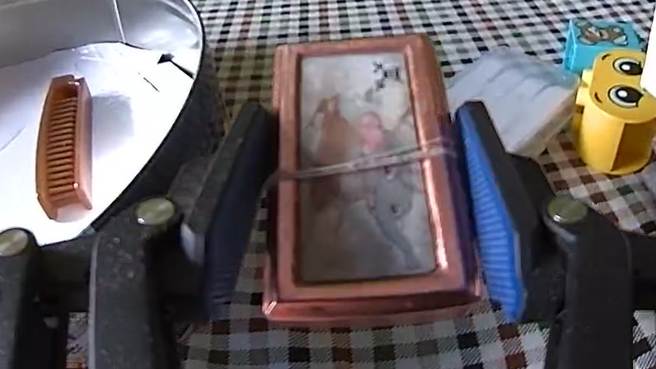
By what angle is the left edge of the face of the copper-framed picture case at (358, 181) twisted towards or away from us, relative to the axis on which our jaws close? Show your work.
Normal (right, down, forward): x=-0.07, y=-0.41, z=-0.91
Line between the fingertips: x=1.00, y=0.01, z=-0.05
Result: away from us by 1 degree
